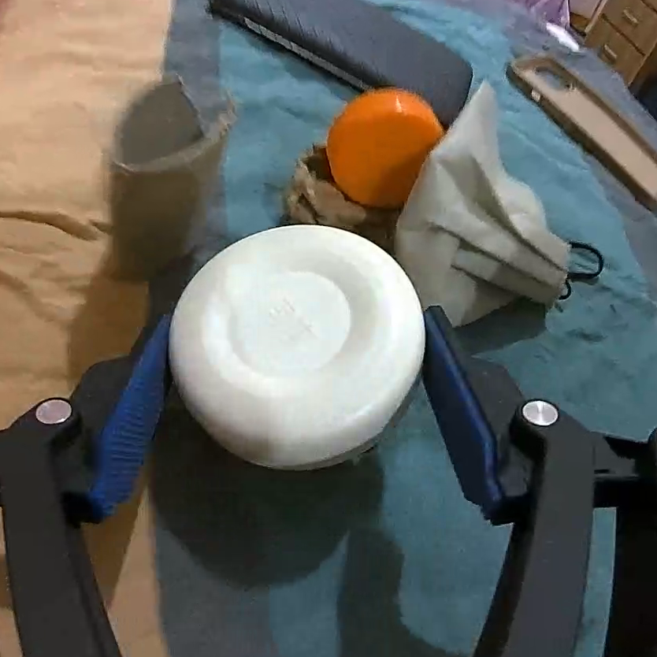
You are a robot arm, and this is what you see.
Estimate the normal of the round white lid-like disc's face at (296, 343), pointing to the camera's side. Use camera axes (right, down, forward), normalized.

[0.02, -0.43, -0.90]

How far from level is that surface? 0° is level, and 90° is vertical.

17°.

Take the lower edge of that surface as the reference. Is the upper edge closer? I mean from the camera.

No.

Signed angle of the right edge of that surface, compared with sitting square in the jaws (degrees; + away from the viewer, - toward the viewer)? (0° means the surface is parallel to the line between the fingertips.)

-3

